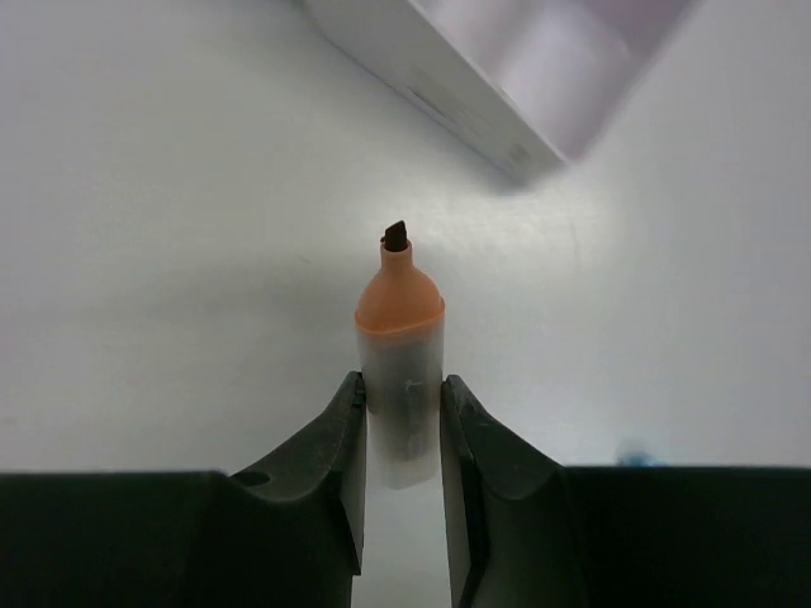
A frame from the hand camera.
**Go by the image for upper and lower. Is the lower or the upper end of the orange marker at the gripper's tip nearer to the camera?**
the upper end

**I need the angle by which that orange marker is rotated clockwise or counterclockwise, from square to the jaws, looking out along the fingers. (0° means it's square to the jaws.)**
0°

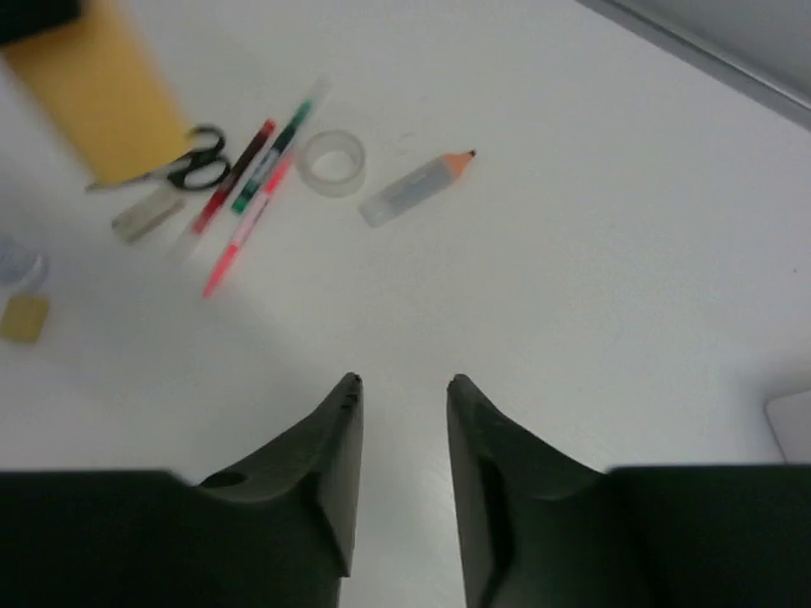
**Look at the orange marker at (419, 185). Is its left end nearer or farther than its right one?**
nearer

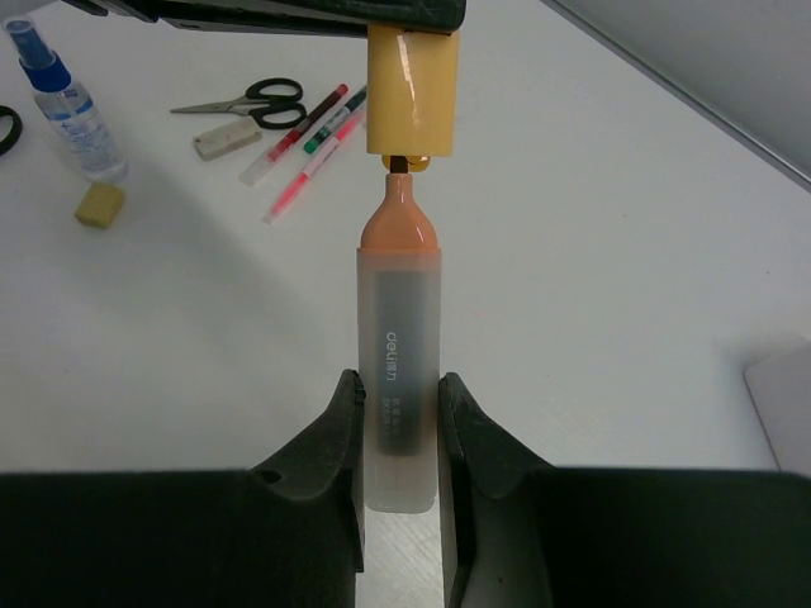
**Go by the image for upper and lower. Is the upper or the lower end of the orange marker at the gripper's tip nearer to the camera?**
the upper end

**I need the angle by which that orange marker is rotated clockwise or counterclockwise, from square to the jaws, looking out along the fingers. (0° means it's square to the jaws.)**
clockwise by 1°

